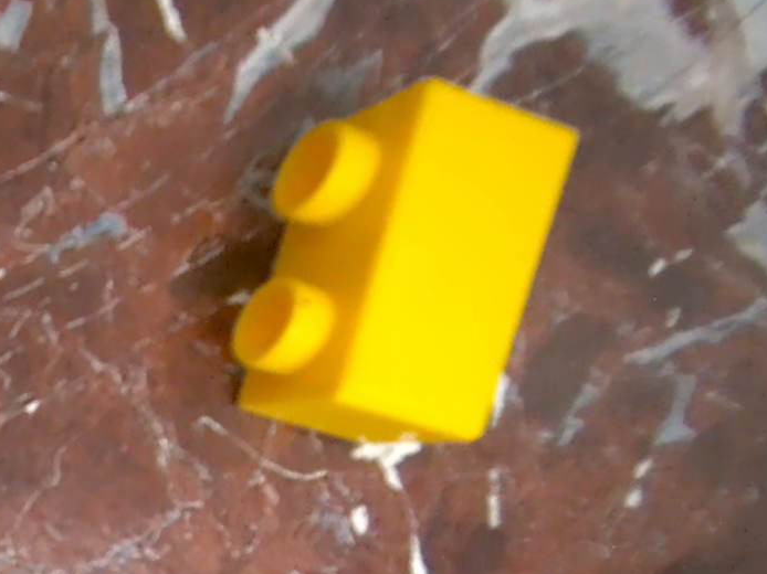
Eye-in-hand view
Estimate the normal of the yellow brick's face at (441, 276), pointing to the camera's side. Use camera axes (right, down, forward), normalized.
[0.71, -0.11, -0.70]
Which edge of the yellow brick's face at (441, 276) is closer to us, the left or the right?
left
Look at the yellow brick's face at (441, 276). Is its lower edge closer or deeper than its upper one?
closer
